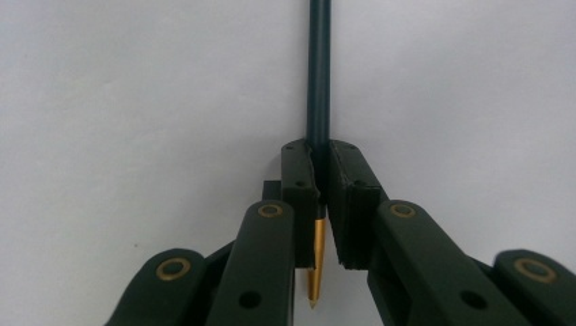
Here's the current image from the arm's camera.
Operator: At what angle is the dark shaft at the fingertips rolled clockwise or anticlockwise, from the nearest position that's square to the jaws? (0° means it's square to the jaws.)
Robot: 1° anticlockwise
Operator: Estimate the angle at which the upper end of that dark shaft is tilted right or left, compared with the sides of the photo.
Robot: 0°
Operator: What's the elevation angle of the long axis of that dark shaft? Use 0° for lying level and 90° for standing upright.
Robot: 3°
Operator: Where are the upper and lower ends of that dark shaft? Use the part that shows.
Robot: [319, 0] and [320, 203]
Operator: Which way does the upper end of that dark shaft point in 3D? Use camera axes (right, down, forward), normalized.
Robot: [-0.03, -0.98, -0.17]
